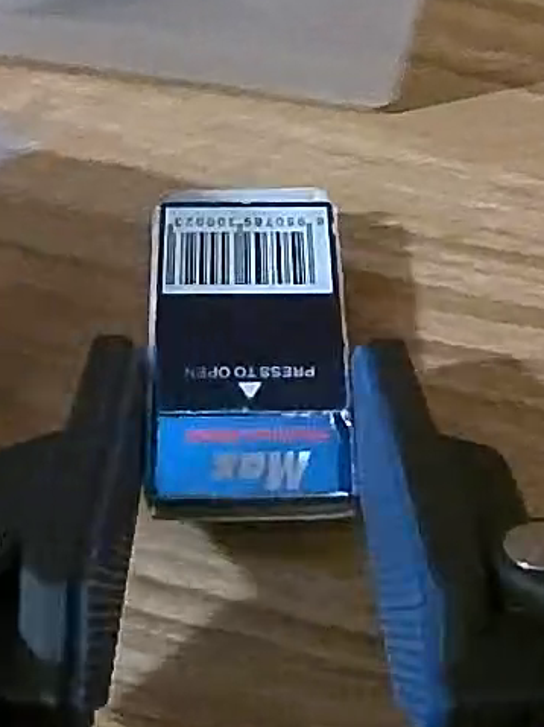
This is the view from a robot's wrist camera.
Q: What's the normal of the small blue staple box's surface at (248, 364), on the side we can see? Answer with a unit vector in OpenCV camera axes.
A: [0.03, -0.42, -0.91]
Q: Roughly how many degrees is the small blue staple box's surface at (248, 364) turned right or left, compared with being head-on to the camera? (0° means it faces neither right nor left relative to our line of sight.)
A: Right by 1°.
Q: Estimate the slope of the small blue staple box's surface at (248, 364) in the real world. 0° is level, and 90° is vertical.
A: 1°.
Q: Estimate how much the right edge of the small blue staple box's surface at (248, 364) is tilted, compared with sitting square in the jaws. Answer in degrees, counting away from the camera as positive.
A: 0
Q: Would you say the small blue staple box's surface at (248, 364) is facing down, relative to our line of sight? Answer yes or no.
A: No.
